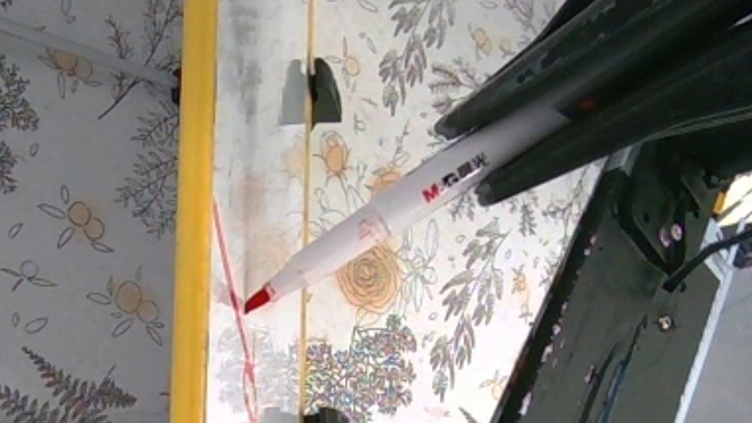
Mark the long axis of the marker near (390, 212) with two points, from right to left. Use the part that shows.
(558, 103) and (242, 308)
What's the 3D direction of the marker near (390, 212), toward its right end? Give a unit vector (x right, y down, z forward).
[0.85, -0.53, 0.02]
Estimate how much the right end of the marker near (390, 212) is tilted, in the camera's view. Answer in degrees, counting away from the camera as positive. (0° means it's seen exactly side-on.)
2
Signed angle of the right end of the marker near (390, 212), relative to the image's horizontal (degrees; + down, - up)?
-33
